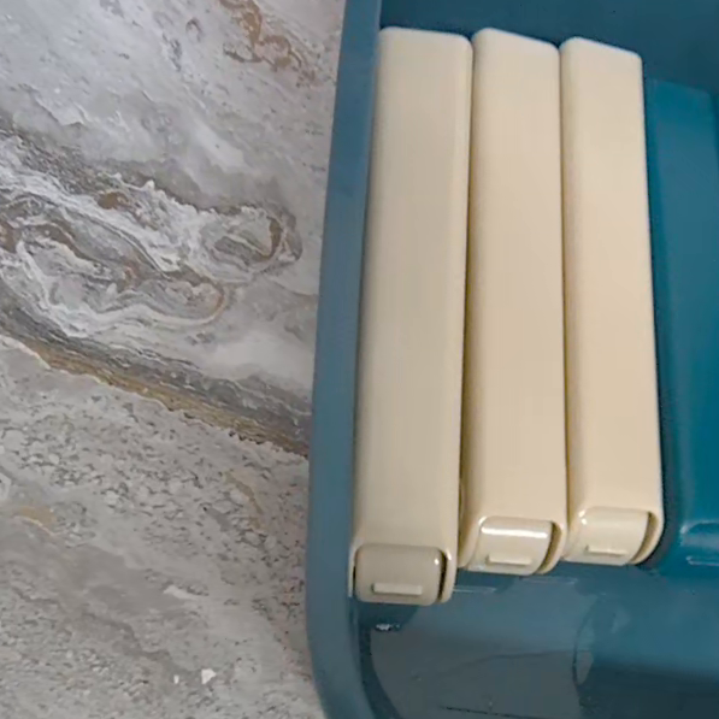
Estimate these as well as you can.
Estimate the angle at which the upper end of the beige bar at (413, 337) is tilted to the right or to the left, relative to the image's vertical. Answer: 2° right
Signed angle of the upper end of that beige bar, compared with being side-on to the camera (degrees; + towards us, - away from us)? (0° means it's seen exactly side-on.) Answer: -26
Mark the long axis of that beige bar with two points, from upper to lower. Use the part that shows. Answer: (421, 30) and (406, 603)
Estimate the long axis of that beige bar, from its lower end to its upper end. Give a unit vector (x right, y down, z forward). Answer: x=0.05, y=-0.93, z=0.37
